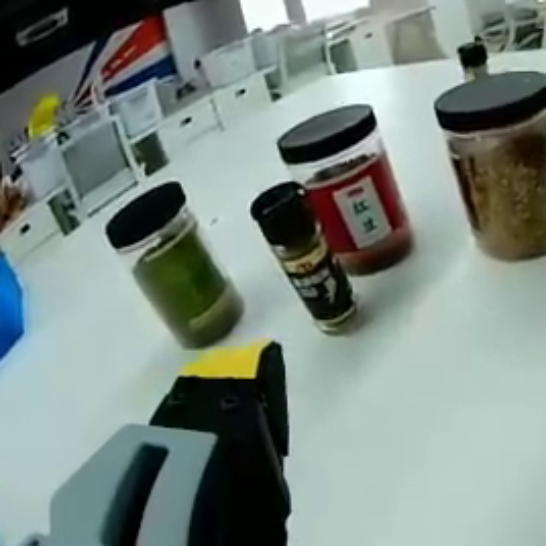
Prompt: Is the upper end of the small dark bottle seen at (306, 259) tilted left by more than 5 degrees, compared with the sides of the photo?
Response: Yes.

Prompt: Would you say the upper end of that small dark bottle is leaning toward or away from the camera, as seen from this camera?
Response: Toward the camera.

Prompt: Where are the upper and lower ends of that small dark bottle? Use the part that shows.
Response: (271, 188) and (347, 327)

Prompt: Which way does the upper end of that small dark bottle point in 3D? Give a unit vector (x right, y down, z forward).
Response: x=-0.46, y=-0.78, z=-0.43

